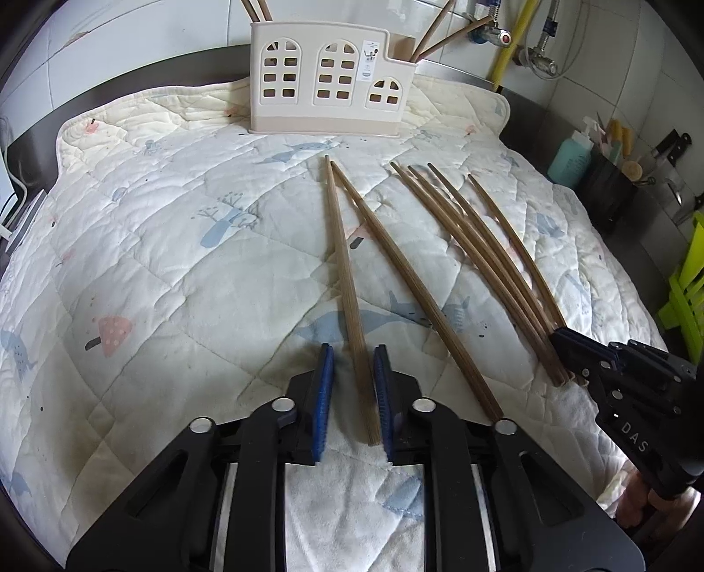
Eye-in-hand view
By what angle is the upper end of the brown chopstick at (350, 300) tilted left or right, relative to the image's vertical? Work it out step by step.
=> Ends: upper (326, 155); lower (375, 445)
Result: 10° left
